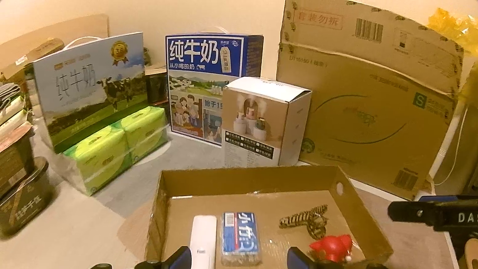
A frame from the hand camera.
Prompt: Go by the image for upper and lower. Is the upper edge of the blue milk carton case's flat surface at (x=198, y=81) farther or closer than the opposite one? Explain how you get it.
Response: Normal (right, down, forward): x=-0.47, y=0.37, z=-0.80
Result: Closer.

